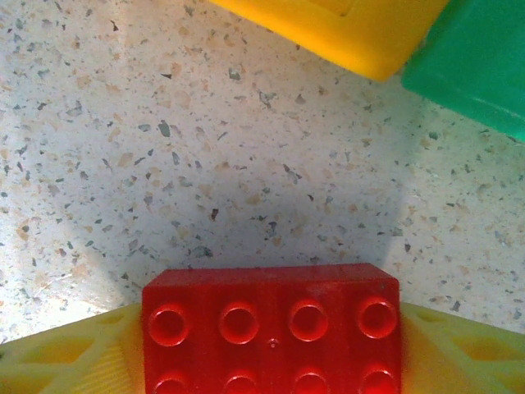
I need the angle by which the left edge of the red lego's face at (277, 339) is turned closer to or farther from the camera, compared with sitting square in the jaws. 1 deg closer.
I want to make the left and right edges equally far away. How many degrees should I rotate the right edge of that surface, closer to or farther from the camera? Turn it 3 deg closer to the camera.
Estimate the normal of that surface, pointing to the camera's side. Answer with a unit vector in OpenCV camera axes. x=0.00, y=-0.07, z=-1.00
